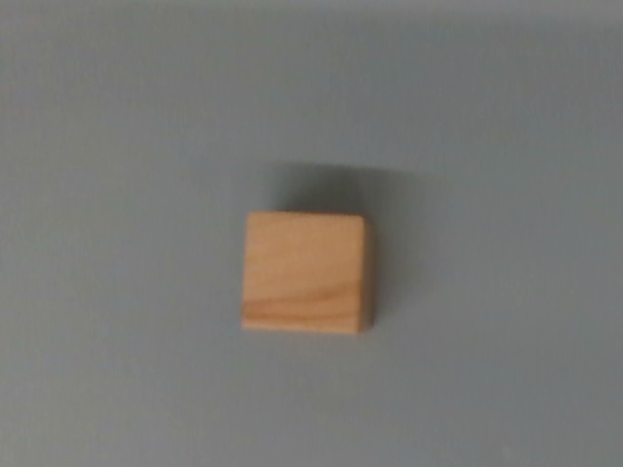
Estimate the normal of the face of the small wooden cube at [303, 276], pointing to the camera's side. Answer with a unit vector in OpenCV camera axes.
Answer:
(-0.16, -0.04, -0.99)
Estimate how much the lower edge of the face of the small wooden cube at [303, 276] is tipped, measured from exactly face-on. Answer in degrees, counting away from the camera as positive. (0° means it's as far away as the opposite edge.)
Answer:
-1
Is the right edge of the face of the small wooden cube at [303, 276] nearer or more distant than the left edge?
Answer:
Nearer
